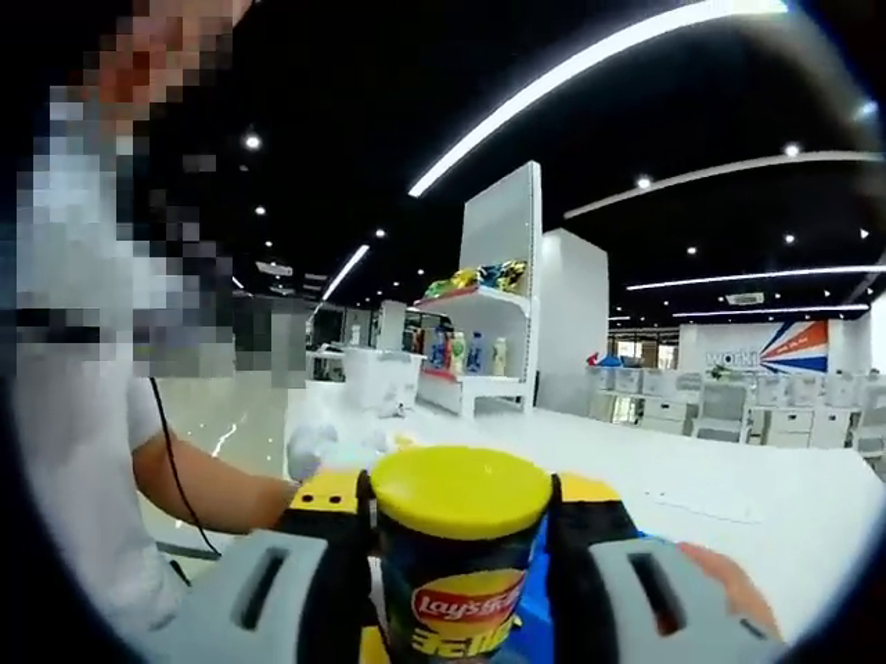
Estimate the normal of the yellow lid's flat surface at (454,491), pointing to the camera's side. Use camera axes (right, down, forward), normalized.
(0.04, -0.99, -0.13)

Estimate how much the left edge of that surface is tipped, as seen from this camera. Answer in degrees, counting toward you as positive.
4

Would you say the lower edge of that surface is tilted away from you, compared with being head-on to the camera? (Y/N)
N

